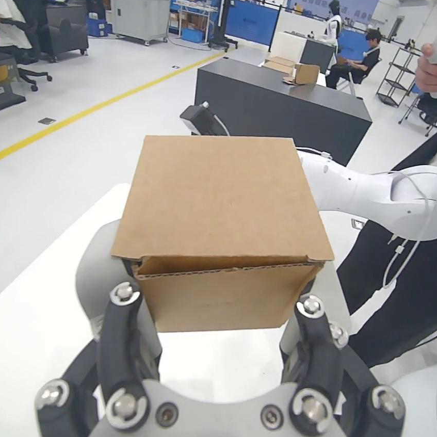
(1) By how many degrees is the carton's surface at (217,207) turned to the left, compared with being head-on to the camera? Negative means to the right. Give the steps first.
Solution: Normal (right, down, forward): [0.06, -0.63, -0.77]
Result: -4
